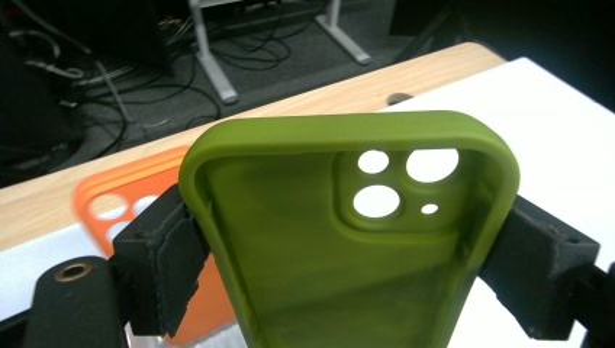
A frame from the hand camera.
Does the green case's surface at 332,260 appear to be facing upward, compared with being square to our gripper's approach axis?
No.
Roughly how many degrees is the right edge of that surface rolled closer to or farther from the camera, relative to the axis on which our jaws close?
Closer by 2 degrees.
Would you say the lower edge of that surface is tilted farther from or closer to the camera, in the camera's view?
Farther.
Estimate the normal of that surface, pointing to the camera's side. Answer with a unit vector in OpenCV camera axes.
x=-0.03, y=0.51, z=-0.86
